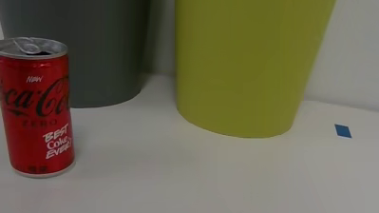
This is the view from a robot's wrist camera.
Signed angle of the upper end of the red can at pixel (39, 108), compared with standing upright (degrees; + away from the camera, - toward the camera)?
0
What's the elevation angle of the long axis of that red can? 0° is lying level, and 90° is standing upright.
86°
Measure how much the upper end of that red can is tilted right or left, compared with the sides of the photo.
2° left
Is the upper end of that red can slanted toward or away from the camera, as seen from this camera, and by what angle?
24° toward
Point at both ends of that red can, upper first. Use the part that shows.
(37, 38) and (41, 176)
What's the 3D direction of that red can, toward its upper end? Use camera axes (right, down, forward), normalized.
[0.16, -0.92, -0.35]
